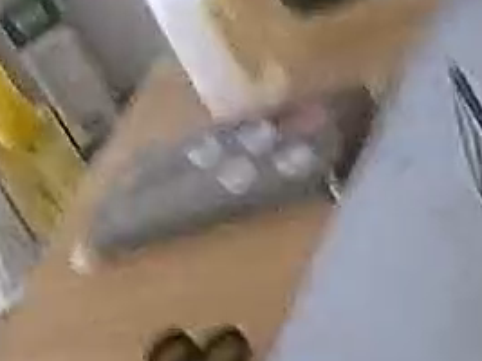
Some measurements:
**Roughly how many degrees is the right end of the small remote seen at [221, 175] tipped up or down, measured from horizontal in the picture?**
21° up

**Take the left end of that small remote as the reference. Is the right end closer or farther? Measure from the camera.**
closer

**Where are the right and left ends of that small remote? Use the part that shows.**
[379, 118] and [66, 239]

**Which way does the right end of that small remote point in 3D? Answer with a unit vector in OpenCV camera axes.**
x=0.84, y=-0.27, z=-0.47

